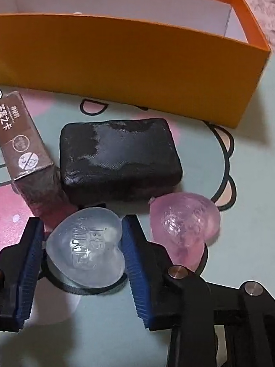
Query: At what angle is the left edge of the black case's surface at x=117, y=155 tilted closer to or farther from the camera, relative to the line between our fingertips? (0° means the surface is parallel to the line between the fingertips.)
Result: Farther from the camera by 5°.
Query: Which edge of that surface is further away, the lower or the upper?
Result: The upper edge.
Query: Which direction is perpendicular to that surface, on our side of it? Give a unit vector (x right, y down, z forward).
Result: [0.11, -0.45, -0.89]
